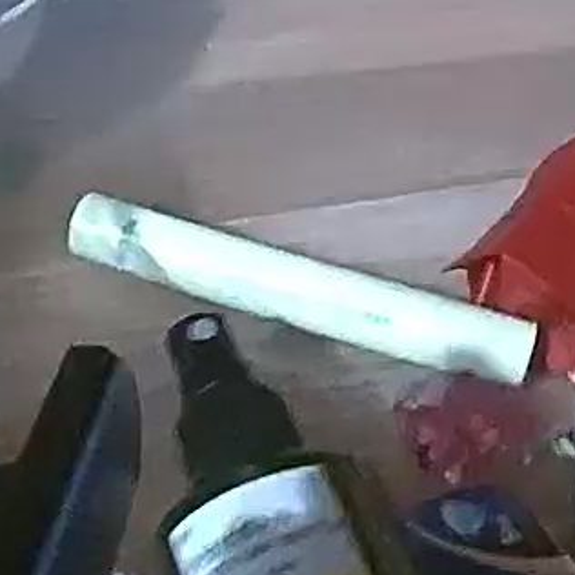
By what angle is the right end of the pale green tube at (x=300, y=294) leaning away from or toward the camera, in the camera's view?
toward by 8°

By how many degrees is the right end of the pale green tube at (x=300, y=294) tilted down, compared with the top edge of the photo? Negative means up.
16

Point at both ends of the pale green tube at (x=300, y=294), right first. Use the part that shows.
(x=535, y=359) and (x=67, y=223)

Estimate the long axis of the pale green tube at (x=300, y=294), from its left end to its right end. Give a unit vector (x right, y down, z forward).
x=0.95, y=0.28, z=-0.14

